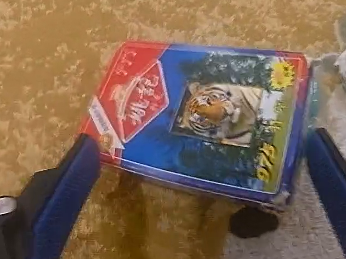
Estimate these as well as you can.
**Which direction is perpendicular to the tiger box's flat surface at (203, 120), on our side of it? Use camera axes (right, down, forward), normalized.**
(-0.32, -0.38, -0.87)

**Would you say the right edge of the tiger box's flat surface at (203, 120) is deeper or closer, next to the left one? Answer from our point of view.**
closer

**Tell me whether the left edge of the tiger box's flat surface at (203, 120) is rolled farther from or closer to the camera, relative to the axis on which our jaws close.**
farther

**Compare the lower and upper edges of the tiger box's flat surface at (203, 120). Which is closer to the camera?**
lower

